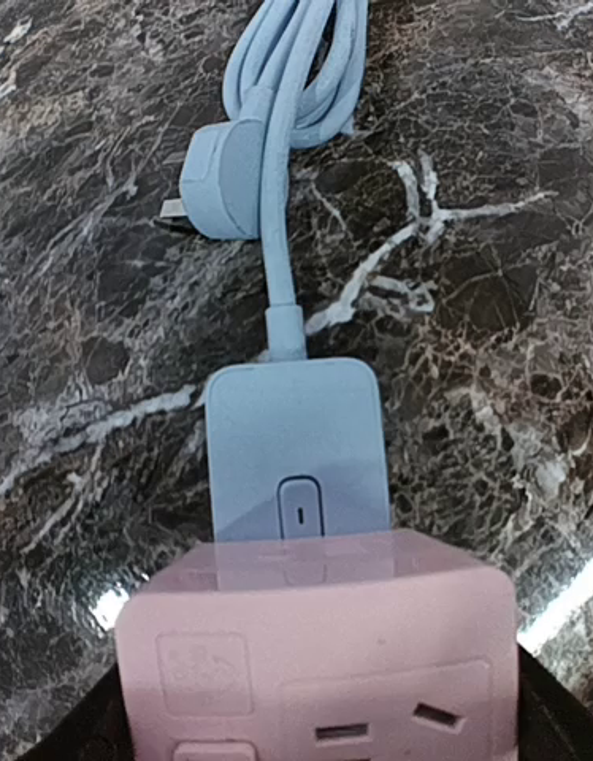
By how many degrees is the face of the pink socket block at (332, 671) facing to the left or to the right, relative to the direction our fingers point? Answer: 3 degrees to the right
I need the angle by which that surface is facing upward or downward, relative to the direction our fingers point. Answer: 33 degrees upward
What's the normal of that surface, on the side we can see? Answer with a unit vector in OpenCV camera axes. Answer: x=-0.02, y=-0.17, z=-0.99
